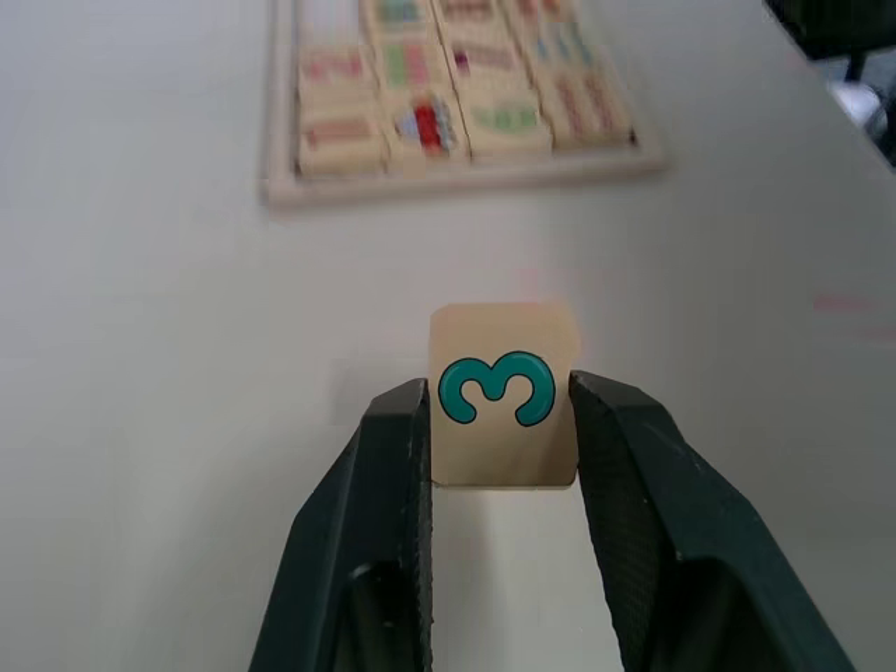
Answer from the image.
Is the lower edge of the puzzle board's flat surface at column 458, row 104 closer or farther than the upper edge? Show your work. Normal (right, down, forward): [0.02, -0.50, -0.87]
Result: closer
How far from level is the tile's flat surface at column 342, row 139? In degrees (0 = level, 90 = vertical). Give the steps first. Normal (right, down, forward): [0.01, -0.50, -0.87]
Up: [0.04, -0.49, -0.87]
Result: 2°
